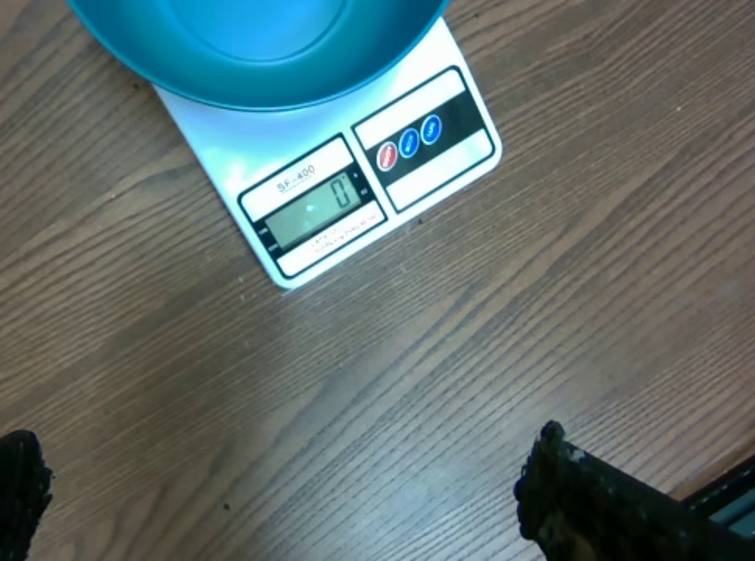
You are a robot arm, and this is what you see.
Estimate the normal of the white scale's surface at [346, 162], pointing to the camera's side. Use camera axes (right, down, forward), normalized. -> x=0.28, y=0.20, z=-0.94
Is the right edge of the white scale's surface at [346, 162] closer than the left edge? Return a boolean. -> false
